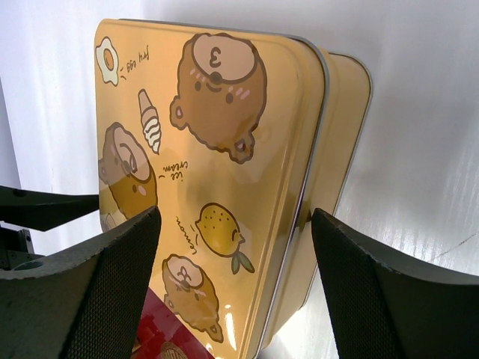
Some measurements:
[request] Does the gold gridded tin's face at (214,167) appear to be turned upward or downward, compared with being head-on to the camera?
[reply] Downward.
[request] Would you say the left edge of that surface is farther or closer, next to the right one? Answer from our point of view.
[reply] Farther.
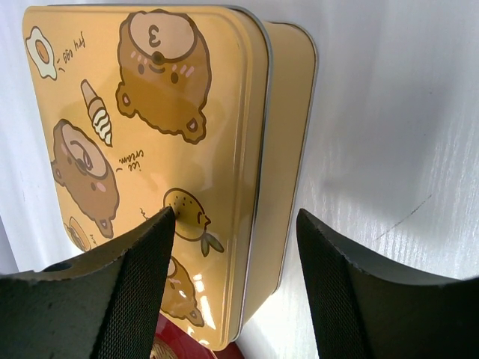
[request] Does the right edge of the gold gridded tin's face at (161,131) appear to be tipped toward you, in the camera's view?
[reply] Yes.
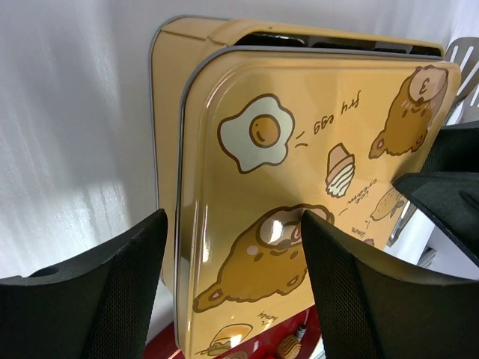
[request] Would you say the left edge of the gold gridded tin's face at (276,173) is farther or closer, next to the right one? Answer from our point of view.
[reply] Closer.
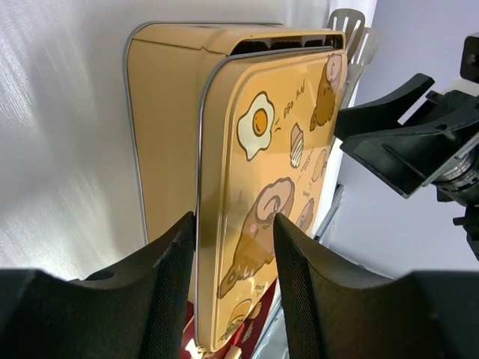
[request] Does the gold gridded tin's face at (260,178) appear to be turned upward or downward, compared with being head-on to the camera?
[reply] Downward.
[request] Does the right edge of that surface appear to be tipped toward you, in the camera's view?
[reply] No.
